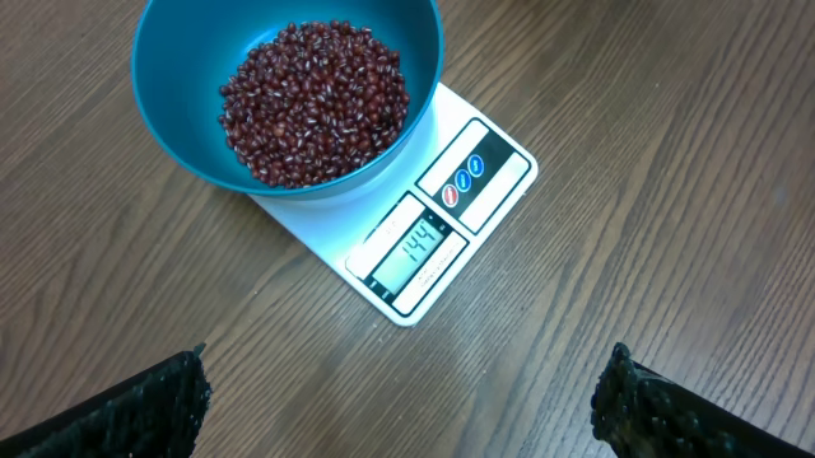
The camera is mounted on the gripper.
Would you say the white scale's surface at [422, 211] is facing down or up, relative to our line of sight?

up

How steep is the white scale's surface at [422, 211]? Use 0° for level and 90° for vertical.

6°

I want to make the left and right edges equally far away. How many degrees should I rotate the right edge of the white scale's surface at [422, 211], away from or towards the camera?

turn it towards the camera by 5°

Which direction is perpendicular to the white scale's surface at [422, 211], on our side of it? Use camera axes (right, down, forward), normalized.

[0.05, -0.16, -0.99]

